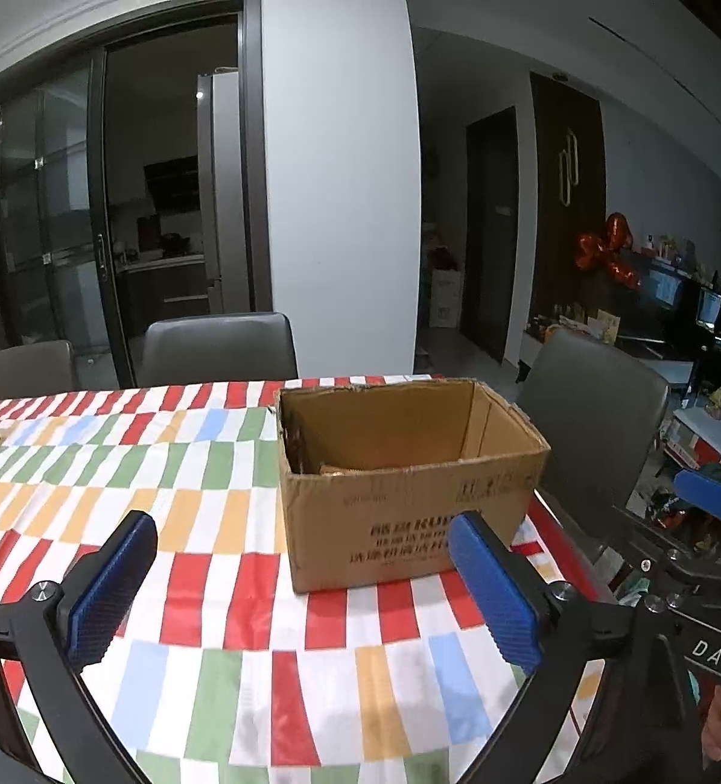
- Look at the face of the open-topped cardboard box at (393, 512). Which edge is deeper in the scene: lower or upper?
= the lower edge
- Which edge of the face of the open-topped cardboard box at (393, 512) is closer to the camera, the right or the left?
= the left edge
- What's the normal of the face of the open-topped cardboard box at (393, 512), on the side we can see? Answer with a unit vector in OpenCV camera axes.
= [0.21, 0.45, -0.87]
